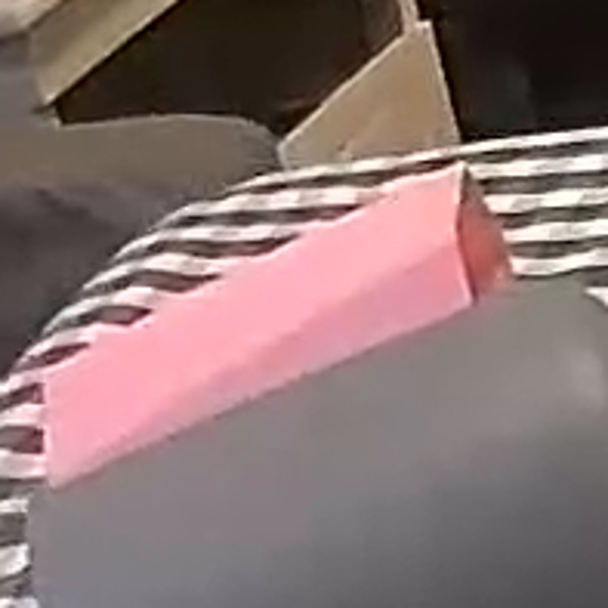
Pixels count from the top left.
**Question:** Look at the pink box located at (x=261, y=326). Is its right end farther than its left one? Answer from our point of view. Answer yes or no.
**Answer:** no

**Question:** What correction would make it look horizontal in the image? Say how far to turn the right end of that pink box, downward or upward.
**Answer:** turn it 25° down

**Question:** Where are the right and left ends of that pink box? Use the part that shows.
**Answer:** (x=495, y=224) and (x=34, y=439)

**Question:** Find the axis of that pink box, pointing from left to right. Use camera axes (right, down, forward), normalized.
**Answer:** (0.88, -0.36, -0.31)

